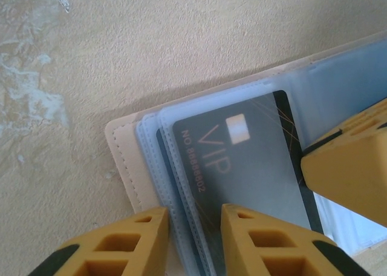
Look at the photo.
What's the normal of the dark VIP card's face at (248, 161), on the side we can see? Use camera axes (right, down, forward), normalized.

(0.26, 0.03, -0.96)

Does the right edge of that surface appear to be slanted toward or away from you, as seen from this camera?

Away

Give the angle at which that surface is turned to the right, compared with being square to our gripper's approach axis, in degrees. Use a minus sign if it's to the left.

17

